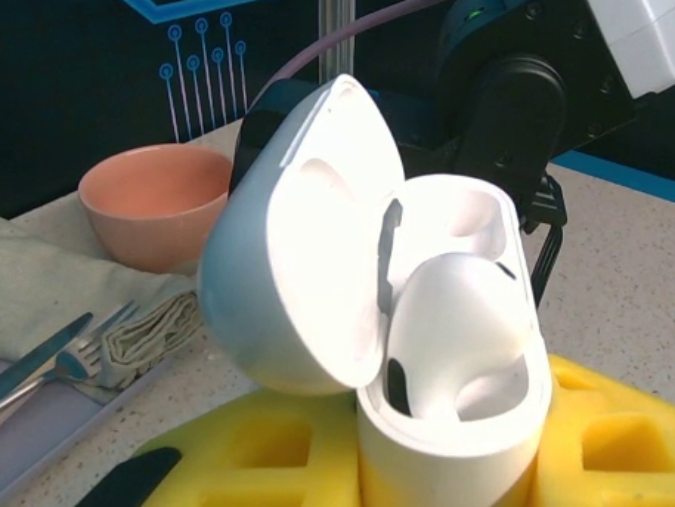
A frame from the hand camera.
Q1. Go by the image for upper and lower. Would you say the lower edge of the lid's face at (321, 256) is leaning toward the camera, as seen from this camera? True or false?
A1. true

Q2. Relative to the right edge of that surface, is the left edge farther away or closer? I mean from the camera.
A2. closer

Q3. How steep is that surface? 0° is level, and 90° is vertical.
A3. 59°

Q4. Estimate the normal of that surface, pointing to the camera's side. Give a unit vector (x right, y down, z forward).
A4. x=0.85, y=-0.36, z=-0.38

